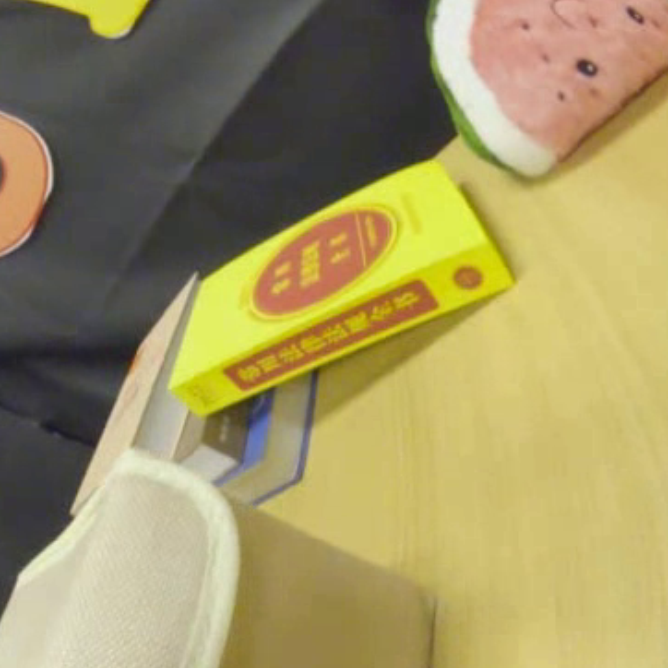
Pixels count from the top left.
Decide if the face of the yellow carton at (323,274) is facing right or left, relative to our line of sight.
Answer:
left
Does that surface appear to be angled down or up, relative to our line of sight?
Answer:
up
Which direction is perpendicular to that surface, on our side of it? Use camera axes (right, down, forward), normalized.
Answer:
x=-0.54, y=-0.65, z=-0.54
